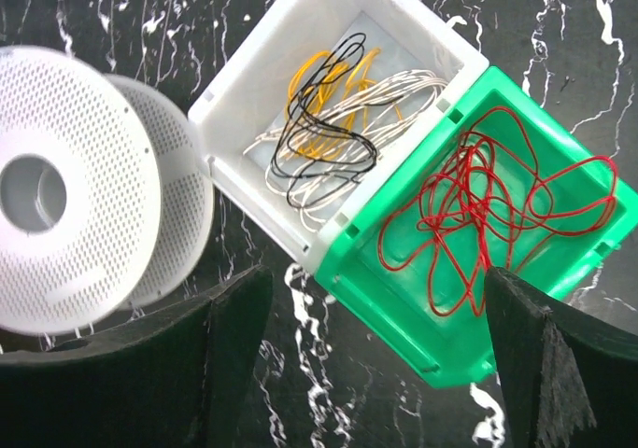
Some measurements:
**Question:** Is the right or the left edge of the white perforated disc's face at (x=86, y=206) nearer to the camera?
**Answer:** Right

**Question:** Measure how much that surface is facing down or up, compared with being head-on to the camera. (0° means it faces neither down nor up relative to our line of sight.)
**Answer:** 3 degrees down

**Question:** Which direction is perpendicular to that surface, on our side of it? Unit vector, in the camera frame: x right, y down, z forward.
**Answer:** (-0.29, 0.07, -0.95)

